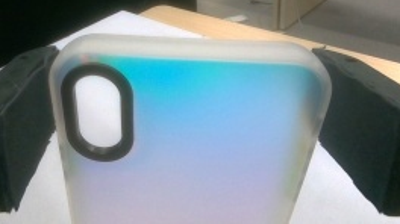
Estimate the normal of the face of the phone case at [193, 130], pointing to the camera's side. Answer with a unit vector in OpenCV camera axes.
x=0.09, y=0.55, z=-0.83
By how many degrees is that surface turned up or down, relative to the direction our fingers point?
4 deg down
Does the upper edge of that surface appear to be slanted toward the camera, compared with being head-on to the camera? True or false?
True
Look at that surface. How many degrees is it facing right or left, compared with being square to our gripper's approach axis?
2 deg left
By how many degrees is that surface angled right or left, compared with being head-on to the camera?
5 deg right
